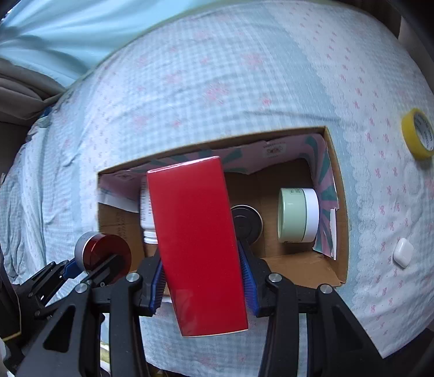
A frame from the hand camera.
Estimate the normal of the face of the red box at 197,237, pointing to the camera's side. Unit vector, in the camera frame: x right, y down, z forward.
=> [0.12, -0.01, -0.99]
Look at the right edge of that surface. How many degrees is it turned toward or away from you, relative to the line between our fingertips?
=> away from me by 2°
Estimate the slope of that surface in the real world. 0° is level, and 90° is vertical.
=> 23°
